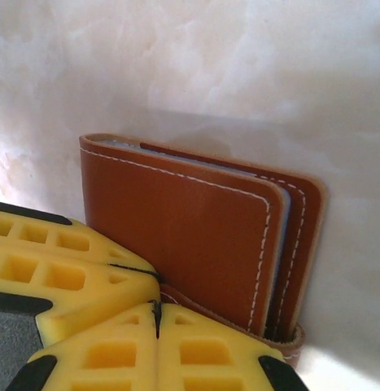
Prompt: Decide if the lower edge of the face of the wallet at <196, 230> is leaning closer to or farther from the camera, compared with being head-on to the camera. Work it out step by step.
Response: Normal (right, down, forward): (-0.58, 0.24, -0.77)
Result: Farther

